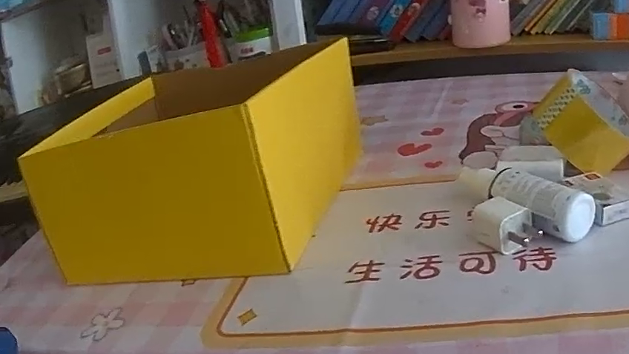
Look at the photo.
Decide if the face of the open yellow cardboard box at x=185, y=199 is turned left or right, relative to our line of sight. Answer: Left.
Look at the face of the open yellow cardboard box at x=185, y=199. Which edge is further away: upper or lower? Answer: The lower edge.
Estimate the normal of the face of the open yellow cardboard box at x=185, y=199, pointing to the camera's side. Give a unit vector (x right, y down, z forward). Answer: x=-0.29, y=0.43, z=-0.85
